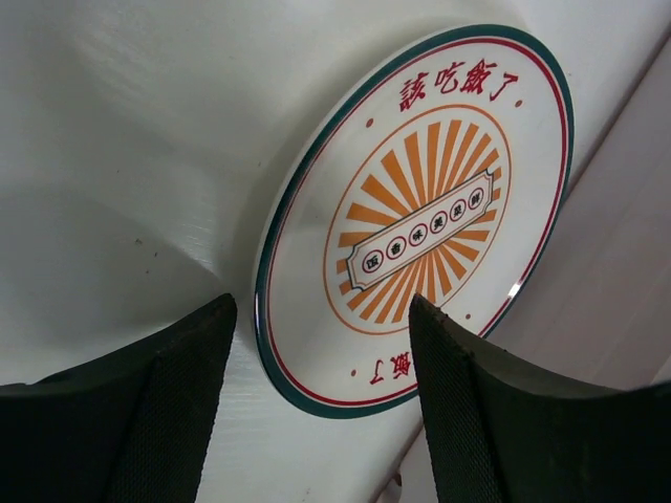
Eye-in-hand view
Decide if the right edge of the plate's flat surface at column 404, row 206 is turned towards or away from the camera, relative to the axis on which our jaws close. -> away
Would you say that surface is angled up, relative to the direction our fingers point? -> yes
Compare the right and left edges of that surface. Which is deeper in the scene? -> right
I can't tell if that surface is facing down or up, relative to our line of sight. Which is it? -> down
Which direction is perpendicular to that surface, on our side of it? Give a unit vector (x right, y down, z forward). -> (0.53, 0.45, -0.72)
